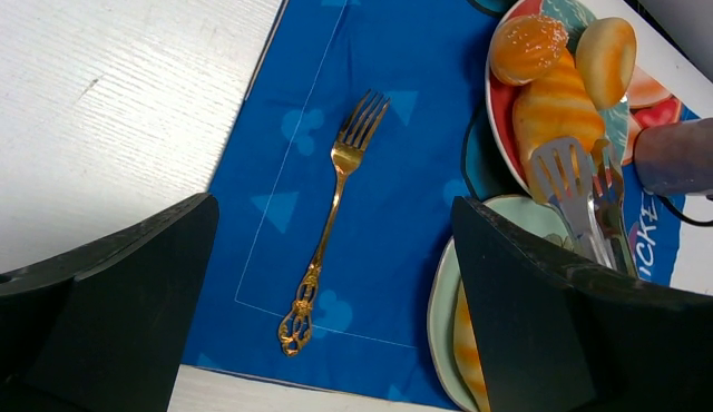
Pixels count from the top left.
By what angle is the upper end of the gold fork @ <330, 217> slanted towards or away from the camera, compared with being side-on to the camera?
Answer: 1 degree away
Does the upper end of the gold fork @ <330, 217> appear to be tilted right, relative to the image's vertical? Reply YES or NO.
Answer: YES
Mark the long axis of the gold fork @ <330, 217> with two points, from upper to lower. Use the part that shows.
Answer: <369, 89> and <288, 356>
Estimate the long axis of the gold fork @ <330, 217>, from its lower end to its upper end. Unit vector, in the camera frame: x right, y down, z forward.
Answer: (0.28, -0.96, 0.06)
